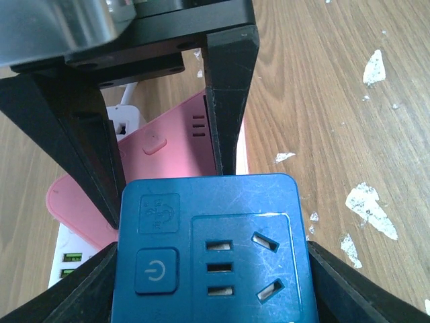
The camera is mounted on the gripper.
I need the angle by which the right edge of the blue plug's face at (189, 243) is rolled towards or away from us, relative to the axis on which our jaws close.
0°
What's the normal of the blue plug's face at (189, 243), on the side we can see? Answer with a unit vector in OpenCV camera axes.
[-0.01, -0.40, -0.92]
